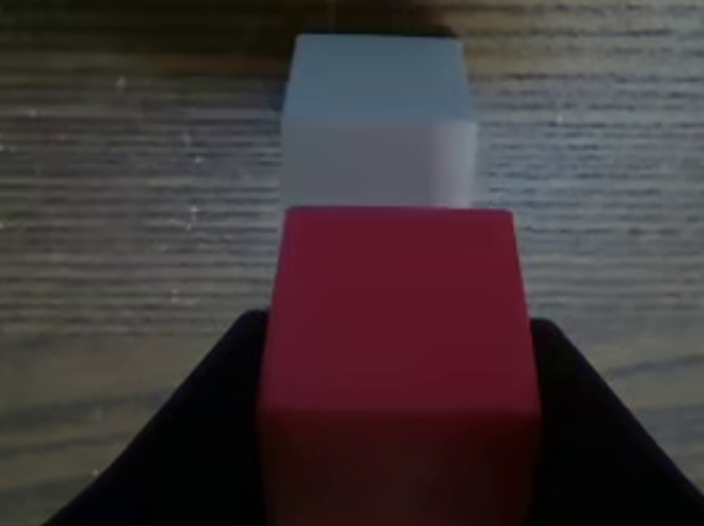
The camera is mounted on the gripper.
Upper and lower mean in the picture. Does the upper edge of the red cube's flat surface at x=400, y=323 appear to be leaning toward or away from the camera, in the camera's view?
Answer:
away
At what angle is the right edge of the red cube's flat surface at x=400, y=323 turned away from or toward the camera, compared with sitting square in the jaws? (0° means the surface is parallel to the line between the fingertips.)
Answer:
away by 4 degrees
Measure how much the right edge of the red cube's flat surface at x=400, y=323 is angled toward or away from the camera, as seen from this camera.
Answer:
away by 4 degrees
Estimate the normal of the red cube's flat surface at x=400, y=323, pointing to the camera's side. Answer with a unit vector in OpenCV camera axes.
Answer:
(0.02, -0.62, -0.78)
